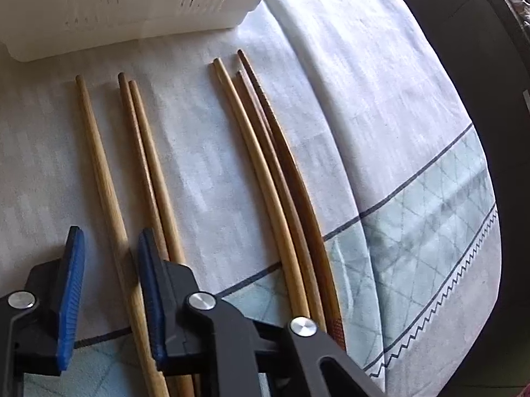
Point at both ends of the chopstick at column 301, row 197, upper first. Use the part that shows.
column 238, row 50 and column 338, row 350

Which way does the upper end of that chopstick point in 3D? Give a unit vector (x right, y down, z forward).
x=-0.34, y=-0.94, z=0.04

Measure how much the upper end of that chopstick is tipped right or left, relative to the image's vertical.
Left by 19 degrees

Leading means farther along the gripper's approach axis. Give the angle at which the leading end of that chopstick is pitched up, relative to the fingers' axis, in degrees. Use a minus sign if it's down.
56

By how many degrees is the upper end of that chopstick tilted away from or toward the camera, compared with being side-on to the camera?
0 degrees

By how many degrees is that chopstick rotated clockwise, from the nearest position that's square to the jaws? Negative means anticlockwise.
-18

